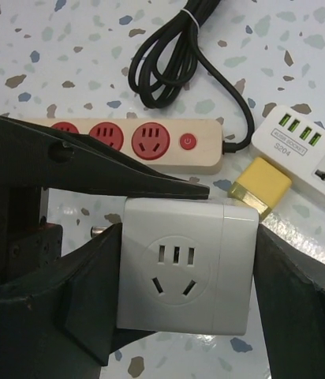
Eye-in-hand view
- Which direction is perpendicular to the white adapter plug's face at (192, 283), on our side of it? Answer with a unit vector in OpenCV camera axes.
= (-0.07, -0.04, -1.00)
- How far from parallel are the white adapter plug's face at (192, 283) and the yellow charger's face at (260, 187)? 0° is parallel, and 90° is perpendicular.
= 14°
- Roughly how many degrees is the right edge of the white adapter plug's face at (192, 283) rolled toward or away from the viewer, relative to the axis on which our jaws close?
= 1° away
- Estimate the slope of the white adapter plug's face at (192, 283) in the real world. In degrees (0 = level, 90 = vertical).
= 13°
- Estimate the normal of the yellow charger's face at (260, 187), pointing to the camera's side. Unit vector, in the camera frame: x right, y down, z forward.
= (-0.20, -0.24, -0.95)
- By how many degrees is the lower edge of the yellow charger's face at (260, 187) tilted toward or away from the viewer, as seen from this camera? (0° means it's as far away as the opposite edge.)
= 14° toward
